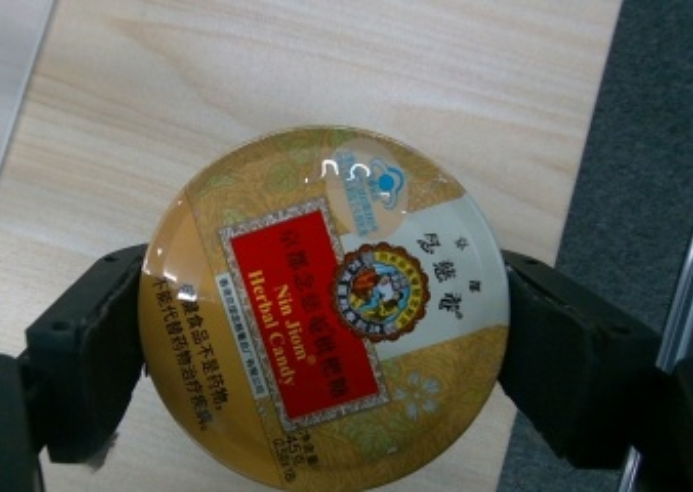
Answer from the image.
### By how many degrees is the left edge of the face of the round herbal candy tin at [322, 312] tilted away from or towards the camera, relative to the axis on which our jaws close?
0°

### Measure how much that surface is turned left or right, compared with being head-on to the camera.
6° right

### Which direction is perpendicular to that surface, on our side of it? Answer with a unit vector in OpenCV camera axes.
(0.16, -0.02, -0.99)

